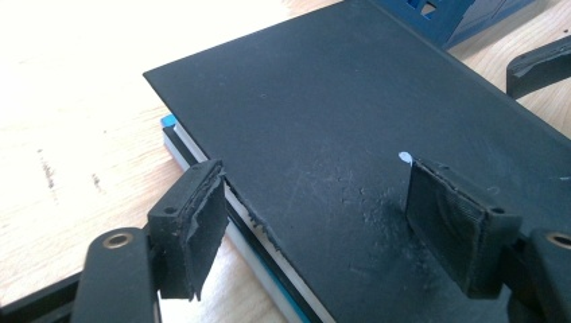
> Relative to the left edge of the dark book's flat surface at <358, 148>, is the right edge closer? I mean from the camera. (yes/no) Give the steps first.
Normal (right, down, forward): [0.12, -0.52, -0.85]
Result: No
